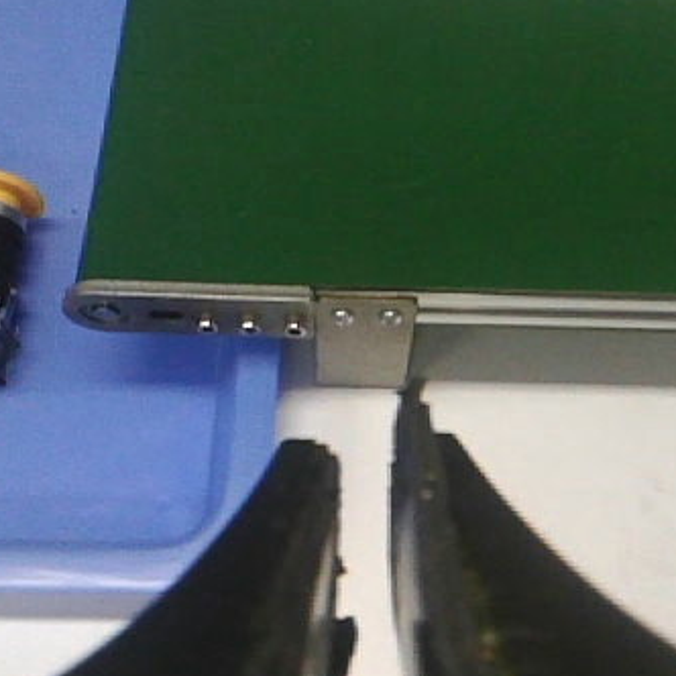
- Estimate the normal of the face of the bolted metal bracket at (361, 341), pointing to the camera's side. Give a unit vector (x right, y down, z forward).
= [0.00, 0.88, -0.48]
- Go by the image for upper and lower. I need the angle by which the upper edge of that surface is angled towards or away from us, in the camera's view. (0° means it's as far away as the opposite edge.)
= towards us by 61 degrees
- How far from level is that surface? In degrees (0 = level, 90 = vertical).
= 88 degrees
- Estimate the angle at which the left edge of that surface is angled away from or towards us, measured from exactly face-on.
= towards us by 1 degree
